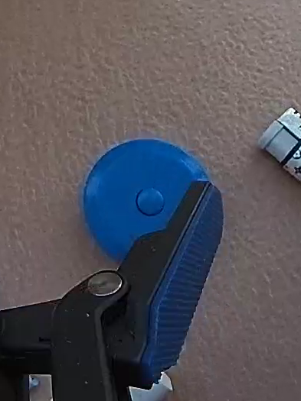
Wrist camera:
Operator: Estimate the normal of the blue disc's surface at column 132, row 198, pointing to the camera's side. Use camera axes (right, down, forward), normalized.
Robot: x=0.00, y=-0.21, z=-0.98
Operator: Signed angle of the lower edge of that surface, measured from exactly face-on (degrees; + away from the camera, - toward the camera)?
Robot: -13
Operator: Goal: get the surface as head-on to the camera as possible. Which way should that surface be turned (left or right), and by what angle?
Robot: turn it right by 2°
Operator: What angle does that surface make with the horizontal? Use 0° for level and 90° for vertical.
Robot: 1°
